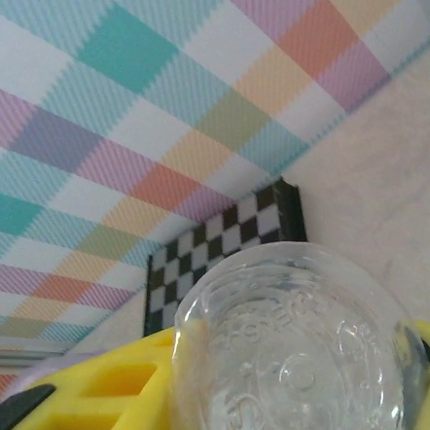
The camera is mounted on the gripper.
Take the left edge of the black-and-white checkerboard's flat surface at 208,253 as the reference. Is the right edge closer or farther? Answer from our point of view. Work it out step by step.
Normal (right, down, forward): (-0.75, -0.32, -0.58)
Result: closer
